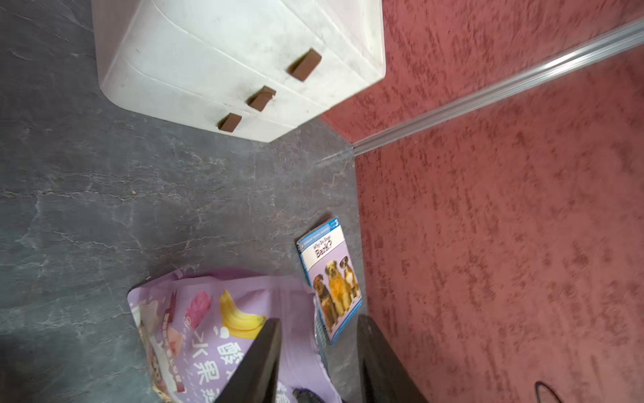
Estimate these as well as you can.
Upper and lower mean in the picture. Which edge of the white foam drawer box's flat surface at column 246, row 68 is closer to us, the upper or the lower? upper
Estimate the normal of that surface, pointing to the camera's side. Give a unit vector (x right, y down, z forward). (0.19, 0.98, -0.10)
